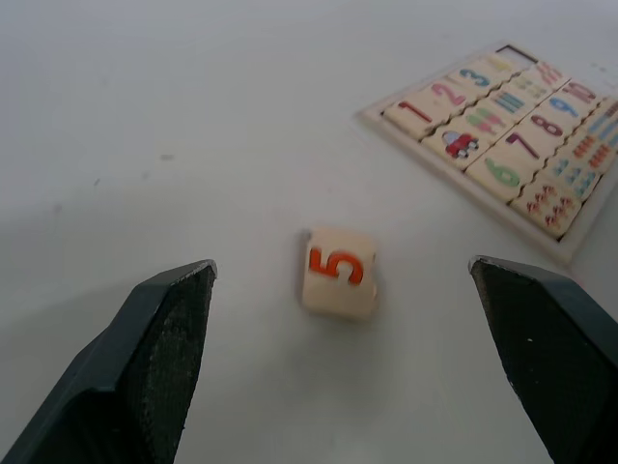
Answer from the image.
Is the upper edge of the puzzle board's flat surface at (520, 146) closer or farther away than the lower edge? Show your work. Normal (right, down, forward): (0.21, -0.58, -0.79)
Result: Farther away
